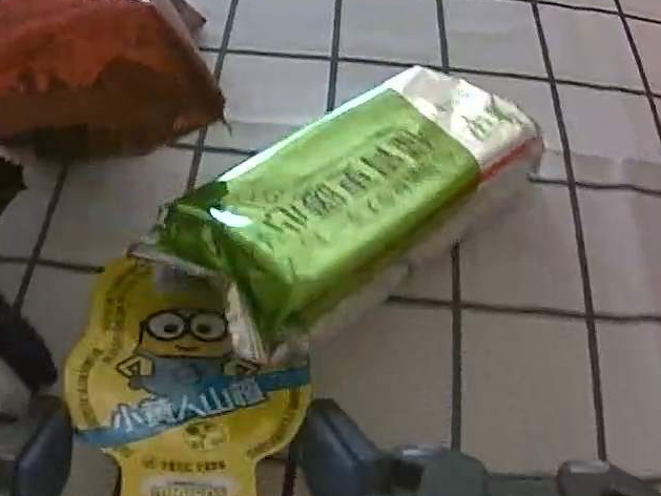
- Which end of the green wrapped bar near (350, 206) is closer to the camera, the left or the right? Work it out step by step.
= Ends: left (177, 312); right (520, 98)
Axis, right to left (right, down, forward): x=-0.69, y=0.45, z=-0.56
Result: Left.
